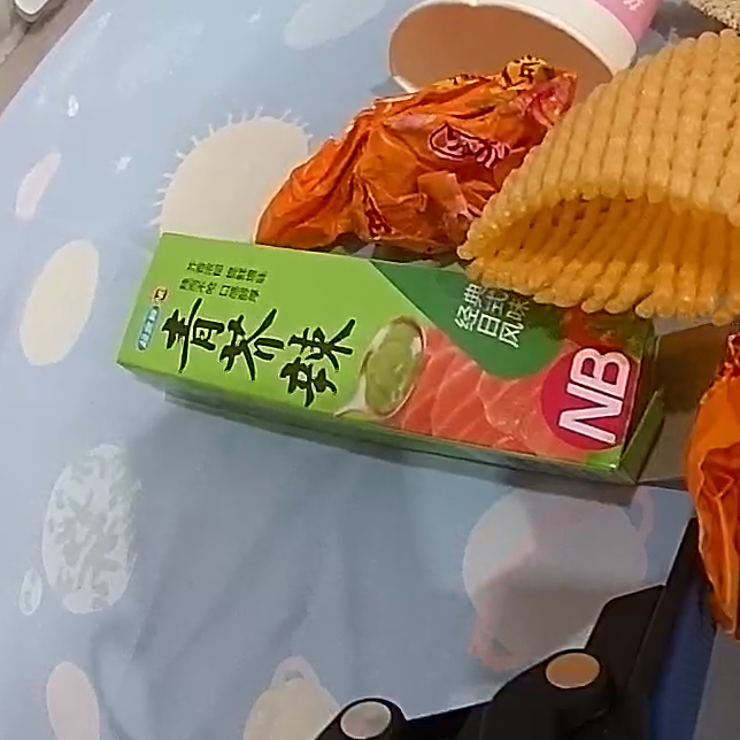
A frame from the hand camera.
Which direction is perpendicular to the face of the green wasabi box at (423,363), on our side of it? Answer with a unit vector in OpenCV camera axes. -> (-0.41, -0.37, -0.83)
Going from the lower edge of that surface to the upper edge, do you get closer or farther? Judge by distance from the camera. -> Farther.
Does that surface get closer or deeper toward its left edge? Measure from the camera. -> Deeper.
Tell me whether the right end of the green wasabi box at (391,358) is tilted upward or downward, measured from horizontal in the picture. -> Downward.
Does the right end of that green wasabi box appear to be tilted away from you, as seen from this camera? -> No.
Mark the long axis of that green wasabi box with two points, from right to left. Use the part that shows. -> (664,411) and (128,297)
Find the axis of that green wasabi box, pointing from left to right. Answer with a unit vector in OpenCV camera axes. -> (0.85, 0.17, -0.49)
